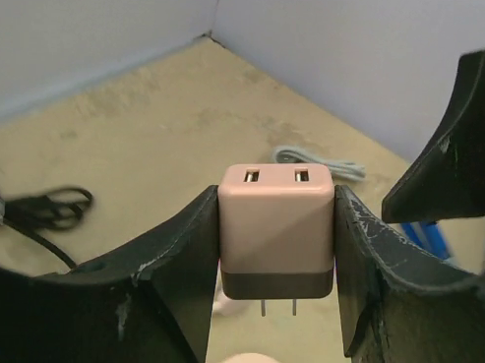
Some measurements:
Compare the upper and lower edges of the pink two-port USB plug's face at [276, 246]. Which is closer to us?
upper

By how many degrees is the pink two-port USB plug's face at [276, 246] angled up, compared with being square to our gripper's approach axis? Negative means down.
33

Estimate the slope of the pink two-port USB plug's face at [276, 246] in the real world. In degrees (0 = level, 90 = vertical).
65°

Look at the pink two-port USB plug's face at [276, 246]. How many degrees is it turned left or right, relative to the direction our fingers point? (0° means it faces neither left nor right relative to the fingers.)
2° right

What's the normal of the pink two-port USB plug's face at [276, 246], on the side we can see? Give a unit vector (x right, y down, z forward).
(-0.10, 0.37, -0.92)

